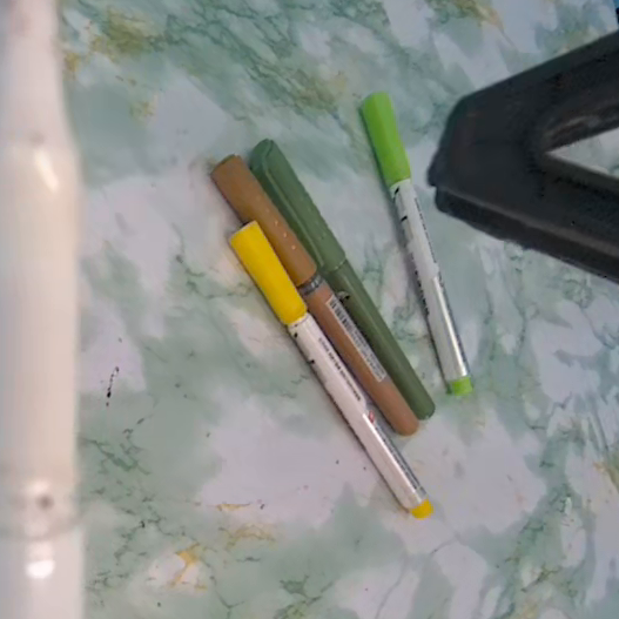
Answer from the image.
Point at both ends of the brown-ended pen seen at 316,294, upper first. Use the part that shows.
225,158 and 411,434
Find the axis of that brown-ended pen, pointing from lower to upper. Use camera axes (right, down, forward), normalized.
(-0.54, -0.77, -0.36)
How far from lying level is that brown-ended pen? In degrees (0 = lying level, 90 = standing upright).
1 degree
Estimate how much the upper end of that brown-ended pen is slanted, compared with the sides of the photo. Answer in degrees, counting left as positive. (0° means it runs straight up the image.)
34
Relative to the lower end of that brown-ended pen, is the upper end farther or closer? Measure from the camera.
closer
